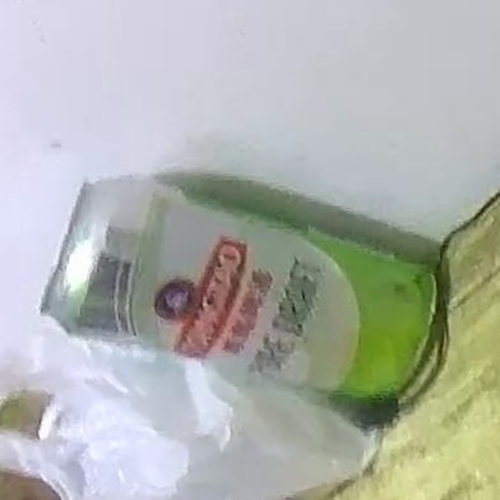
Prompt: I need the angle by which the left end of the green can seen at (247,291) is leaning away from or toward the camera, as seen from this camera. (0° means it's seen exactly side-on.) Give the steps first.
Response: Ends: left (60,244); right (434,348)
Axis, right to left (right, down, forward): (-0.93, -0.33, -0.18)
Result: Toward the camera by 12 deg.

